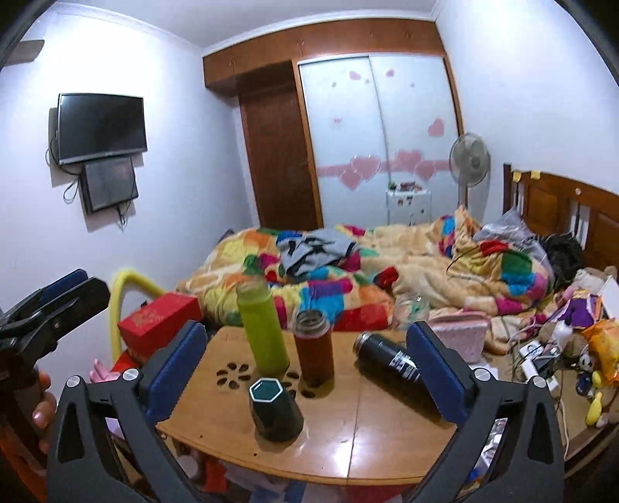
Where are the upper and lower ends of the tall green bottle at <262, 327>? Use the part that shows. <249, 278> and <278, 375>
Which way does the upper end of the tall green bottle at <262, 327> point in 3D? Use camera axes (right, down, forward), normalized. (-0.15, -0.95, -0.28)
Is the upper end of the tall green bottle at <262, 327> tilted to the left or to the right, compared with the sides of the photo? left
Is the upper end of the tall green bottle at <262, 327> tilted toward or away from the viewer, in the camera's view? toward
